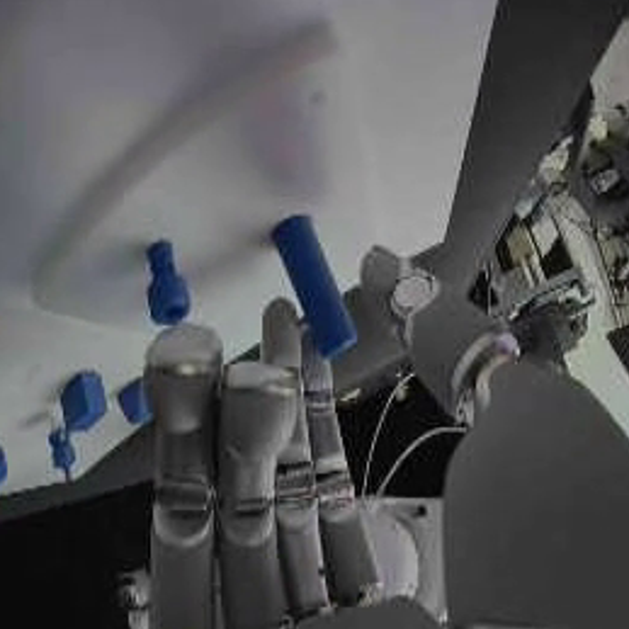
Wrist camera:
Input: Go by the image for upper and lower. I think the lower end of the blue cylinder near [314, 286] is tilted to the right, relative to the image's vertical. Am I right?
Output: yes
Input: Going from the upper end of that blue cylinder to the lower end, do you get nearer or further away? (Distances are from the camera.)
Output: nearer
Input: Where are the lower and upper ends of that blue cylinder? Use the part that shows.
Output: [340, 352] and [288, 218]
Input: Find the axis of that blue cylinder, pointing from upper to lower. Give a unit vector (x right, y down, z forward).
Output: x=0.41, y=0.84, z=-0.35
